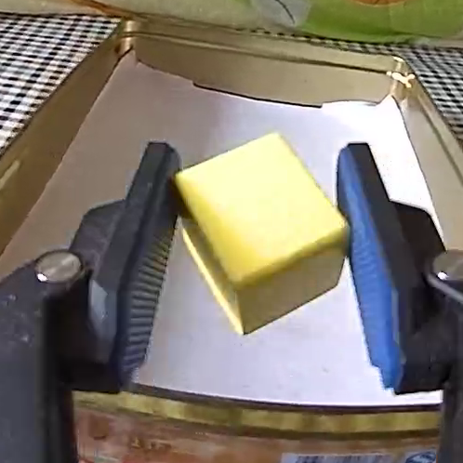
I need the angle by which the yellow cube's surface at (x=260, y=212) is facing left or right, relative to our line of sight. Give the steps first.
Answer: Normal (right, down, forward): (-0.11, -0.47, -0.88)
Result: 5° left.
